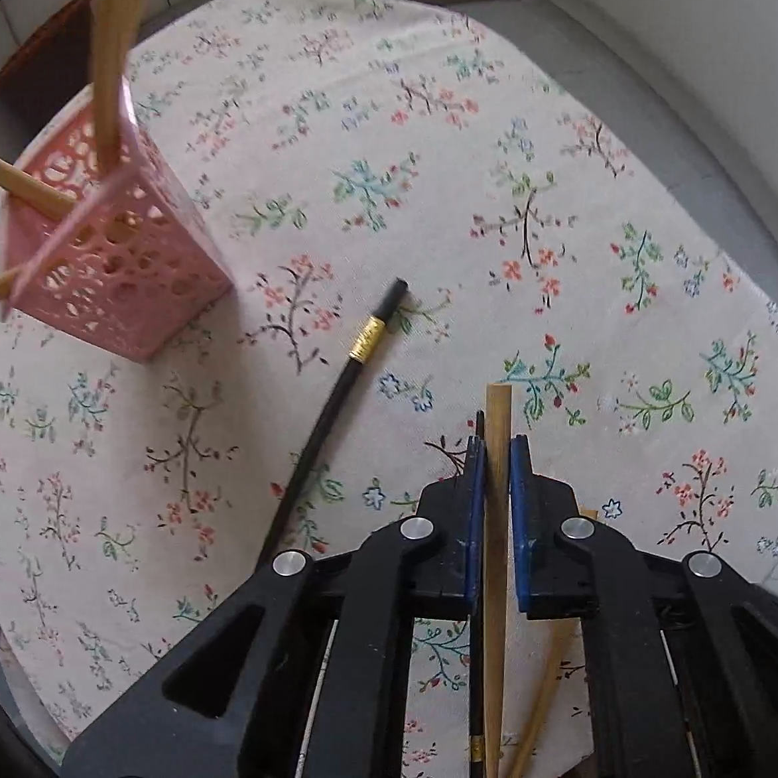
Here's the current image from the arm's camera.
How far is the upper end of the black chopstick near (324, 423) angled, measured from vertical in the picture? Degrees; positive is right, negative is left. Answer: 26
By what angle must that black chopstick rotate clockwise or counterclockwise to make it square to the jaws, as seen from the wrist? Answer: turn it 28° counterclockwise
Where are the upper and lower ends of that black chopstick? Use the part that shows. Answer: (402, 279) and (260, 571)
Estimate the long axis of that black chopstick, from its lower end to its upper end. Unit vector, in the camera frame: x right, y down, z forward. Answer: x=0.46, y=-0.88, z=0.09
